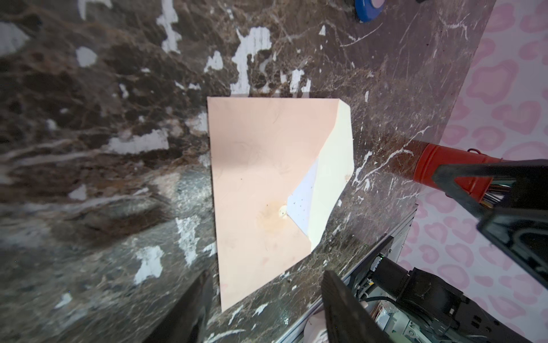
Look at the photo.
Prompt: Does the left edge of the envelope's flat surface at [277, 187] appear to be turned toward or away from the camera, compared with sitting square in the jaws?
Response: Toward

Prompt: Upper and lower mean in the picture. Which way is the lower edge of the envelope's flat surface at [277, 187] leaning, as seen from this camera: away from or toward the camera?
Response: Away

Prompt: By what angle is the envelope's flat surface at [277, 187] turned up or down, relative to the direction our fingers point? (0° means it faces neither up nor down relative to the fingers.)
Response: Up by 2°

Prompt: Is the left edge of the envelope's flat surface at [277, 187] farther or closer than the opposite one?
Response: Closer

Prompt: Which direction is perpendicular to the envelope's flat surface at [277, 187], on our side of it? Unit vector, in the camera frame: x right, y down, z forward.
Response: (0.63, 0.33, -0.70)

